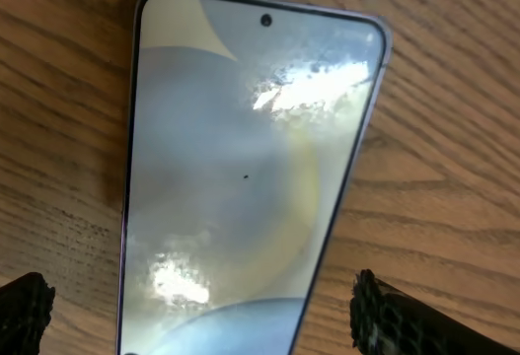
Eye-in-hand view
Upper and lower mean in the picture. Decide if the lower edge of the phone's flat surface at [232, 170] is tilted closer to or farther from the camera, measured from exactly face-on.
Farther from the camera
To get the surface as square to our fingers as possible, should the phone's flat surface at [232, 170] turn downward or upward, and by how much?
Turn it 5 degrees downward
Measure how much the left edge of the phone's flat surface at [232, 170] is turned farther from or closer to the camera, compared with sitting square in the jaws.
0 degrees
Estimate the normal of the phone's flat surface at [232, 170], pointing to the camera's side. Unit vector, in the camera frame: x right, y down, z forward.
x=0.16, y=0.35, z=-0.92
